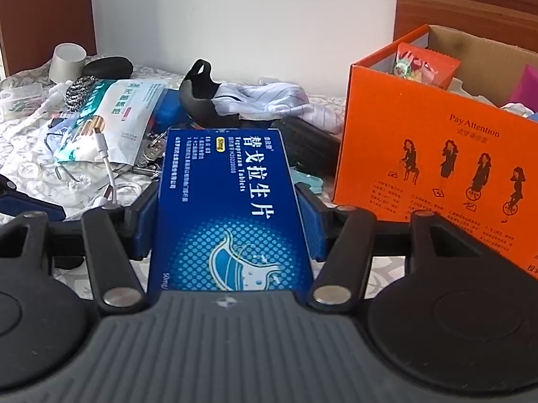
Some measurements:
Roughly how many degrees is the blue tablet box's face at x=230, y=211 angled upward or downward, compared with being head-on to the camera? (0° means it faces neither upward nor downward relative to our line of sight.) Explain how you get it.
Normal (right, down, forward): (0.09, -0.63, -0.77)
Result: Up by 37 degrees.
